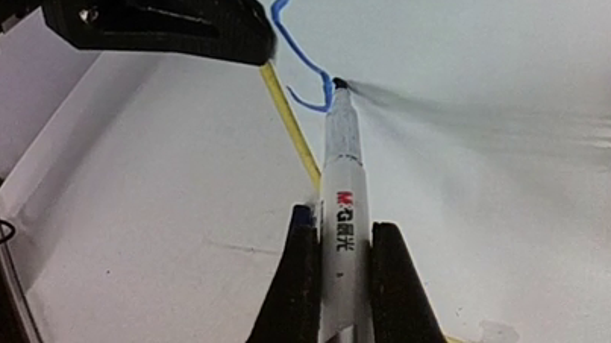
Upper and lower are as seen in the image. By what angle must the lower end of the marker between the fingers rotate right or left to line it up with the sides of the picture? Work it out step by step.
Ends: lower (x=346, y=342); upper (x=342, y=88)
Result: turn it left by 1 degree

